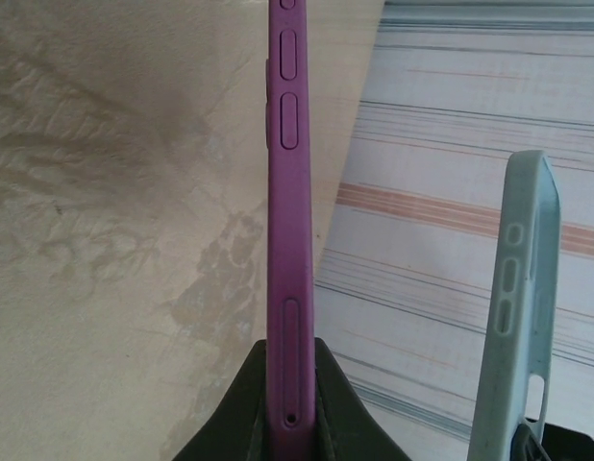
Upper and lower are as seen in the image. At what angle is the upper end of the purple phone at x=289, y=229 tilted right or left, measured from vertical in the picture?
1° left
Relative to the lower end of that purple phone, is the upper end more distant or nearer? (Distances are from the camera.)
More distant
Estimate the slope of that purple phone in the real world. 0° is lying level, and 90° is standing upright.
18°
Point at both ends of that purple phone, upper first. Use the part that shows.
x=287, y=0 and x=291, y=460
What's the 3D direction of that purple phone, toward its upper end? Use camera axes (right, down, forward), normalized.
(-0.01, -0.98, 0.20)
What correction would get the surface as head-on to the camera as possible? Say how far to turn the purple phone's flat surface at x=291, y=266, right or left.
Turn it 2° left
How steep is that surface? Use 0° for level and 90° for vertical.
71°
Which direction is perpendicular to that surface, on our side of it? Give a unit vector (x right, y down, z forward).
(0.04, -0.20, -0.98)
